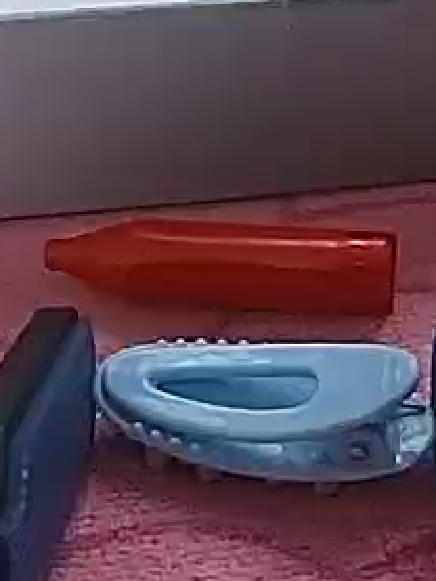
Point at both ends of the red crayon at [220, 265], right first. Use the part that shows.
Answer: [395, 280] and [46, 247]
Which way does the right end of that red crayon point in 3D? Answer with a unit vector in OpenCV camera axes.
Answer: [0.99, 0.09, -0.07]
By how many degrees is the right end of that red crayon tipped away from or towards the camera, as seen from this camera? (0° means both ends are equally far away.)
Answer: 4° towards the camera
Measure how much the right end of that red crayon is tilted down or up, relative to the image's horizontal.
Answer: 5° down
